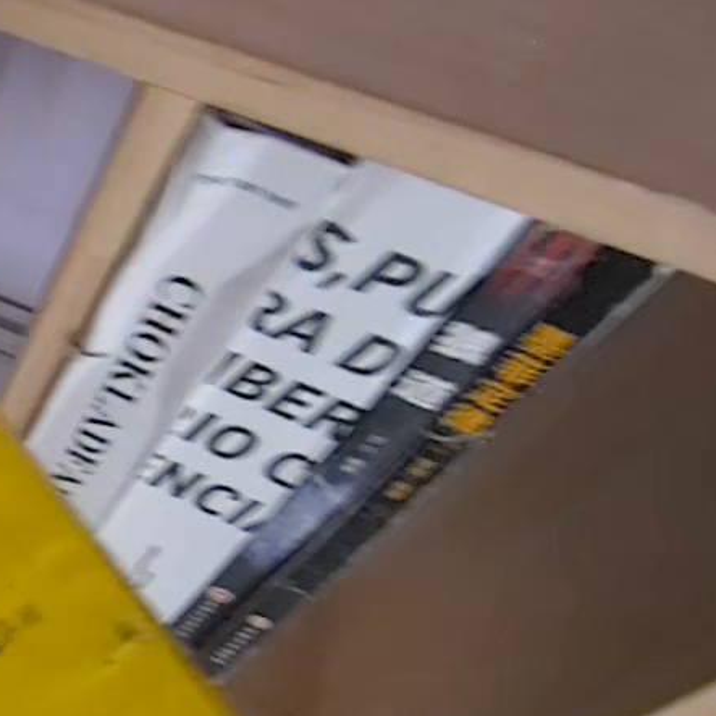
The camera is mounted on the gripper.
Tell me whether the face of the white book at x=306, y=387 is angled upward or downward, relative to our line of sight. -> down
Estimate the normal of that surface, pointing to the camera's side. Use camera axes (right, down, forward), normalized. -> x=-0.13, y=0.67, z=-0.73
